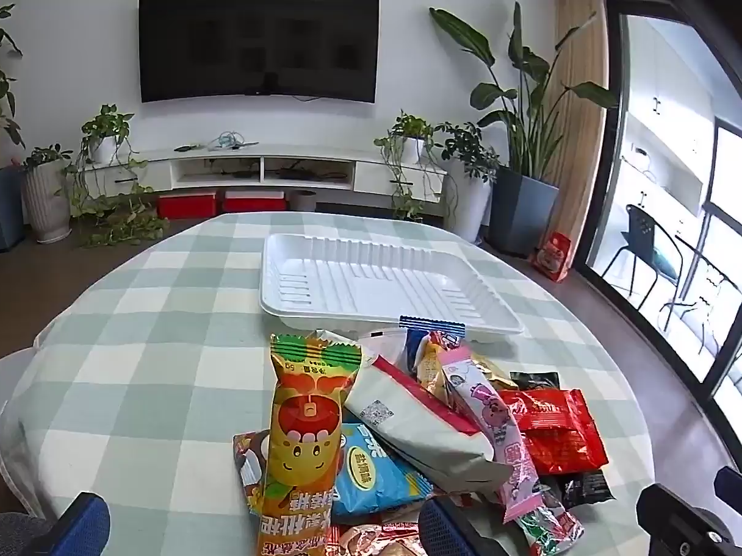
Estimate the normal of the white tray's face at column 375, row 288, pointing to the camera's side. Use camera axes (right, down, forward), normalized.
[0.17, -0.89, -0.42]
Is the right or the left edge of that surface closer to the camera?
the left edge
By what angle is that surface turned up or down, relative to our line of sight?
up by 63°
